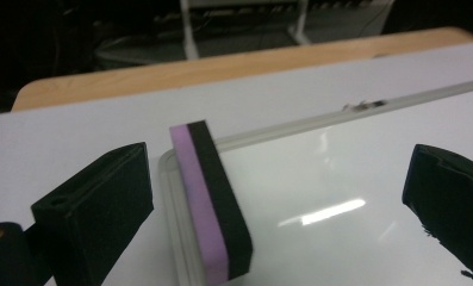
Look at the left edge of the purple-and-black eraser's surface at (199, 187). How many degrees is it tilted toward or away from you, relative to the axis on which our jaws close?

away by 1°

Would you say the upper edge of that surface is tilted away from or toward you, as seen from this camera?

away

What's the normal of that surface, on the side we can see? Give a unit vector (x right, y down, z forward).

x=-0.06, y=-0.65, z=-0.76

